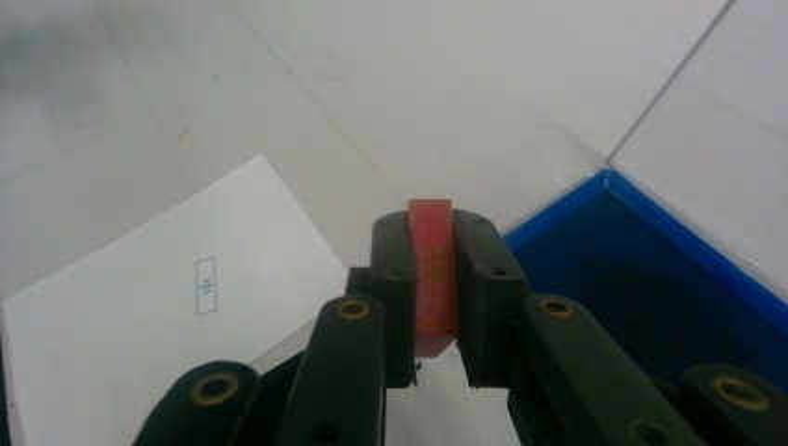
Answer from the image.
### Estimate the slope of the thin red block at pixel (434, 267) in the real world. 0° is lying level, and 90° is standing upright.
2 degrees

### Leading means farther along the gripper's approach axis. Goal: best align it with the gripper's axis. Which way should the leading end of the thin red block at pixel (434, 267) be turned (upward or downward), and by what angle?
turn it 39 degrees downward

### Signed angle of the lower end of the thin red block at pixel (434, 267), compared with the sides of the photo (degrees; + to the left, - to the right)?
-4

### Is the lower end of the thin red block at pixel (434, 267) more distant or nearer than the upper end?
nearer

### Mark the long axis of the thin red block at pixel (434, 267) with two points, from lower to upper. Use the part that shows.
(440, 339) and (429, 198)

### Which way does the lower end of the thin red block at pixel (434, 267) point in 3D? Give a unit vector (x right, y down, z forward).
(0.02, 0.84, -0.55)

